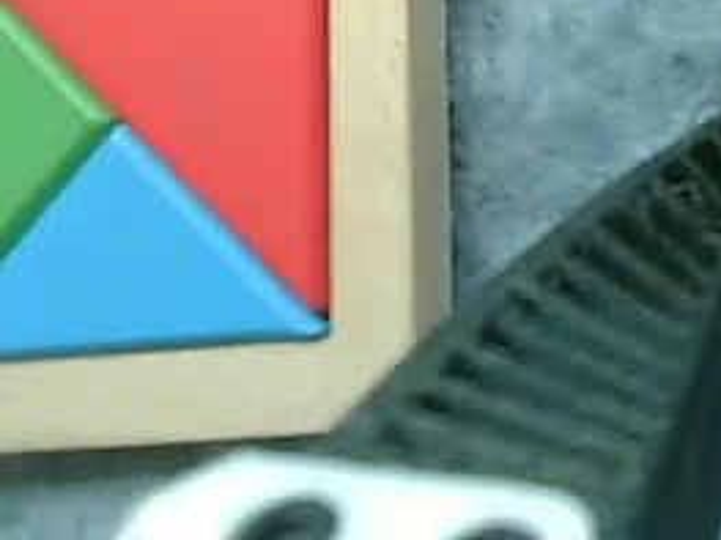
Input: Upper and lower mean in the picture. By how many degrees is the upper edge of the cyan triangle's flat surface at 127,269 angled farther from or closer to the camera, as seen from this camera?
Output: 6° closer
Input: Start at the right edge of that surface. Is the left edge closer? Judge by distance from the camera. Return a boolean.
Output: false
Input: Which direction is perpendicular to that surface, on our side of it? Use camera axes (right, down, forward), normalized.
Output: x=-0.50, y=0.11, z=-0.86
